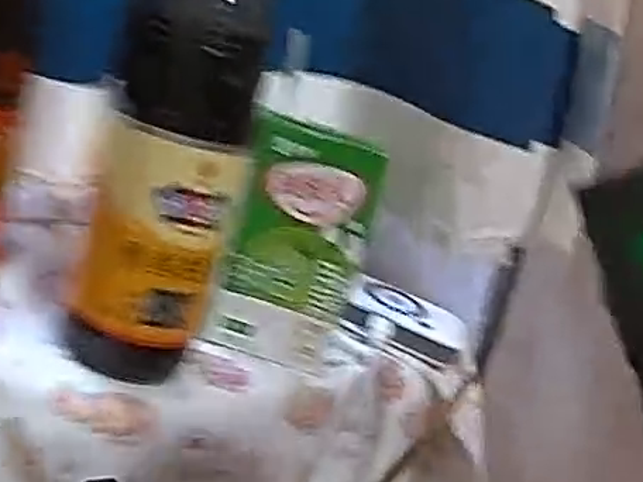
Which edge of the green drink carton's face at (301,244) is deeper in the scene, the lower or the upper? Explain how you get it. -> Normal (right, down, forward): [0.15, 0.25, -0.96]
Result: Lower.
